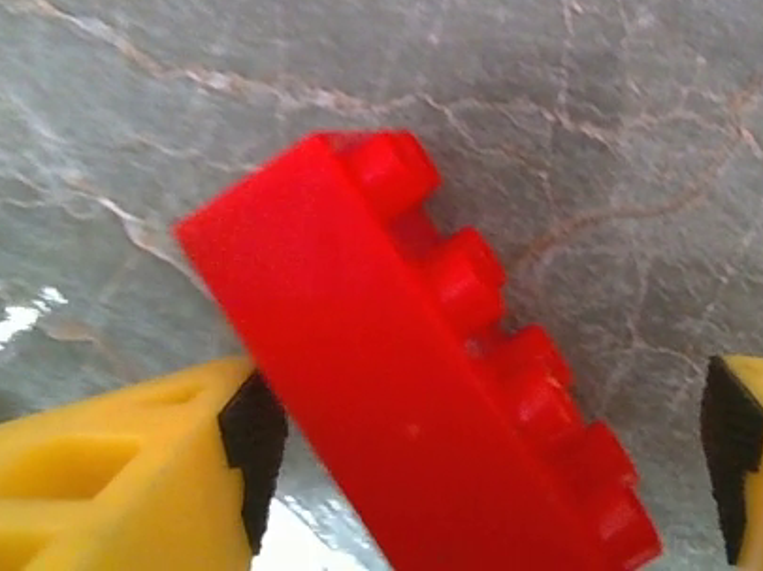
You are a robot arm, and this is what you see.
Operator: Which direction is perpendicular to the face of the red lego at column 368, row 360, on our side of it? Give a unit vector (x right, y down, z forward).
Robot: (-0.19, 0.30, -0.93)
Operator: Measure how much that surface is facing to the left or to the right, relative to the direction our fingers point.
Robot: Left by 3 degrees.
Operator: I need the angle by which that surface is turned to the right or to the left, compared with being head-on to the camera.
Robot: Left by 13 degrees.
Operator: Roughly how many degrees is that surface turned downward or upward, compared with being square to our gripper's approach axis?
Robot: Up by 21 degrees.
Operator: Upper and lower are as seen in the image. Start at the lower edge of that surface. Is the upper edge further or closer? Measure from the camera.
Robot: Closer.
